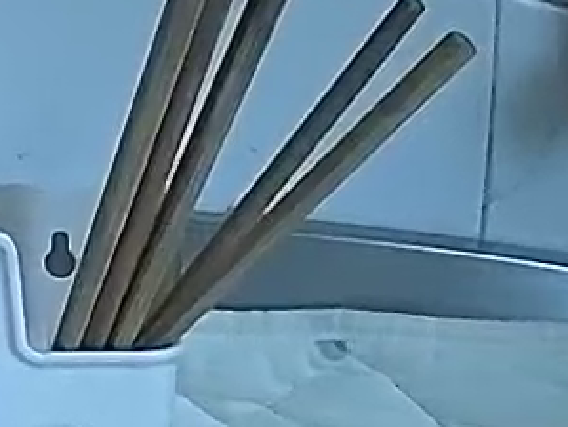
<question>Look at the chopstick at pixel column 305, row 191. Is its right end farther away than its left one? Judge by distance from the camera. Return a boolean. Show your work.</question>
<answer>Ends: right column 471, row 42; left column 137, row 343
Axis, left to right (right, down, forward): [0.65, -0.60, -0.47]
Result: false</answer>
